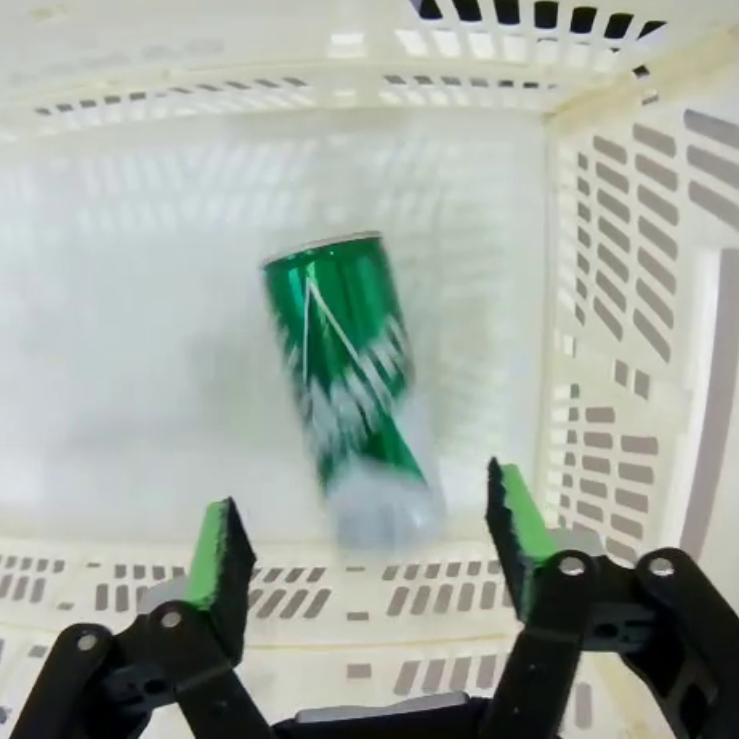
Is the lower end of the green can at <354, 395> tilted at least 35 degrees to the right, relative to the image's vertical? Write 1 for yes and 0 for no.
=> 0
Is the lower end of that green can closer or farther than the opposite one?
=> Farther
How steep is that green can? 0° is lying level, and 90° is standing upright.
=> 3 degrees
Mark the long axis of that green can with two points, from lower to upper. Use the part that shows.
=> <392, 547> and <316, 245>
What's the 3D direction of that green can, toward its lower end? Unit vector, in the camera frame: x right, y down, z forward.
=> (0.23, 0.95, 0.19)
